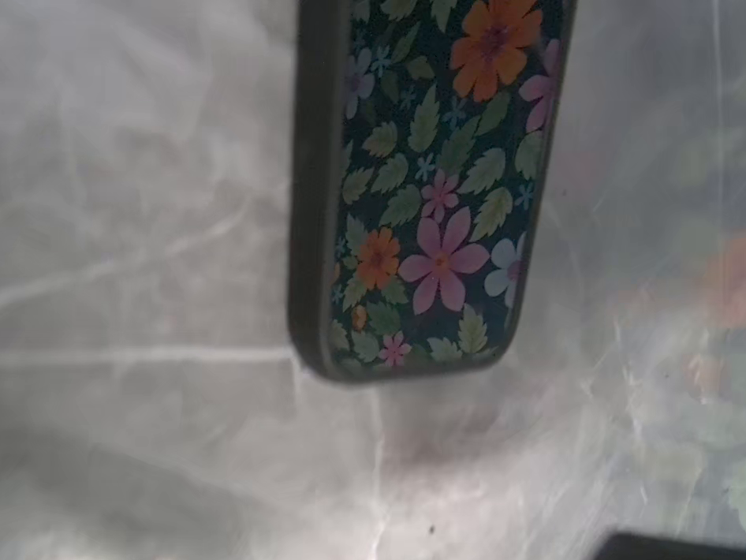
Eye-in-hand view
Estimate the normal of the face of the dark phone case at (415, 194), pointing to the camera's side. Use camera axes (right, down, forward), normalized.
(0.73, 0.04, -0.68)
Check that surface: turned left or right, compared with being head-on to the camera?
Right.
